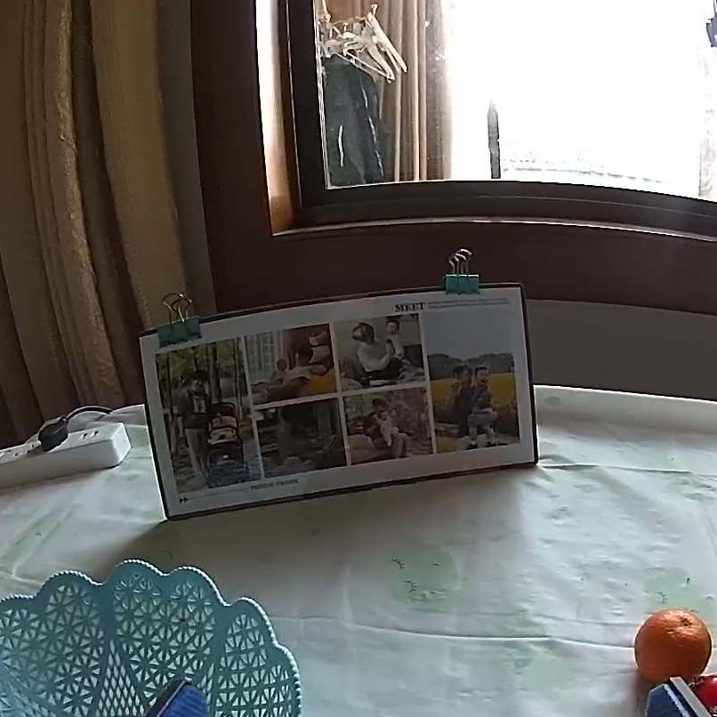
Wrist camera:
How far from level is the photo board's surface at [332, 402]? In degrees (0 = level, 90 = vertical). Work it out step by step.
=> Normal (right, down, forward): x=0.06, y=-0.03, z=-1.00
Up: x=-0.10, y=-0.95, z=-0.29
Result: 72 deg.
